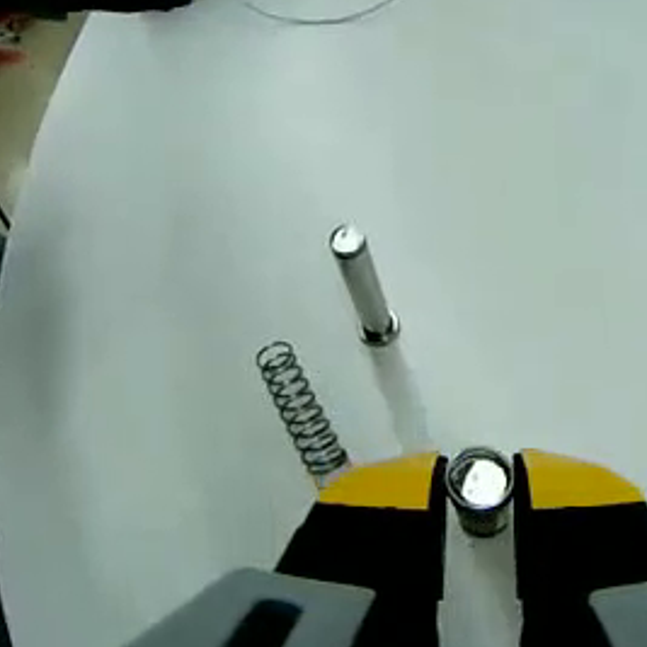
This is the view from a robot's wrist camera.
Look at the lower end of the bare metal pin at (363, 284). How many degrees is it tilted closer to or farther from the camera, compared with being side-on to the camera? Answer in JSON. {"direction": "farther", "degrees": 55}
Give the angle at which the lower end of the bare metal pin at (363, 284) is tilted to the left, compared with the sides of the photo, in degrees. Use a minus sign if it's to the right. -21
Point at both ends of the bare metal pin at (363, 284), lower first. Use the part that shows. (386, 343) and (341, 225)
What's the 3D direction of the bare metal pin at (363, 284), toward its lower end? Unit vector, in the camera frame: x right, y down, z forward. x=0.27, y=0.49, z=0.82
